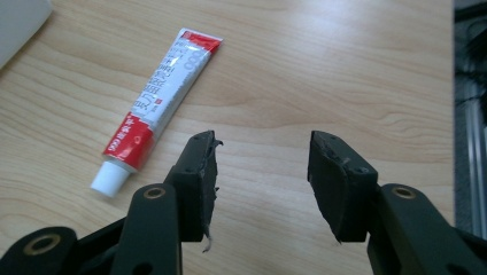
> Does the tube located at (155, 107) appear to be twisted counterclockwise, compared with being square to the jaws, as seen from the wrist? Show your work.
Ends: upper (207, 27); lower (101, 193)
Axis, lower to upper (right, down, forward): [0.33, -0.83, 0.46]
Fingers: [-0.01, -0.31, 0.95]
Result: No.
